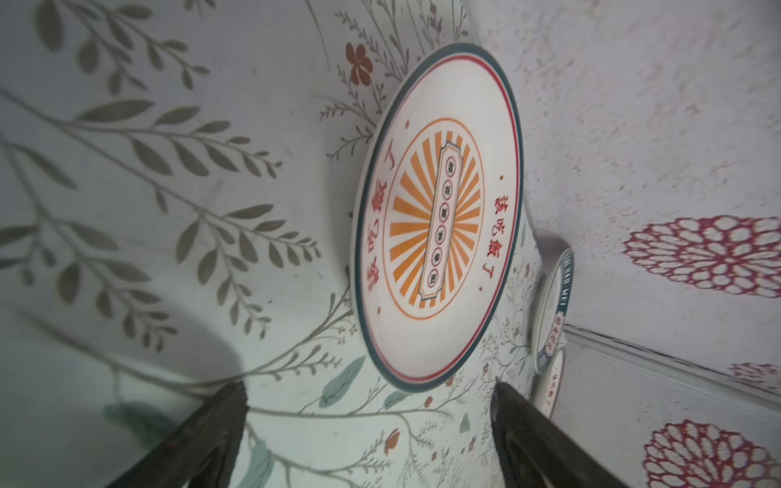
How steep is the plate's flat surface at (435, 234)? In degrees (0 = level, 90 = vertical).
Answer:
1 degree
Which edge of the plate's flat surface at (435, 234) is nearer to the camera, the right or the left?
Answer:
left
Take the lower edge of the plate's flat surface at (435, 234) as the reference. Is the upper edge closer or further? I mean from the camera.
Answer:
closer
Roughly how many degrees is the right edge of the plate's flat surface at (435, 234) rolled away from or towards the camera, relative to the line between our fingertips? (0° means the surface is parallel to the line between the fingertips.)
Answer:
away by 44 degrees
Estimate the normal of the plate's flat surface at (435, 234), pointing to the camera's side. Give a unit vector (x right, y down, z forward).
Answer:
x=0.75, y=0.19, z=-0.63
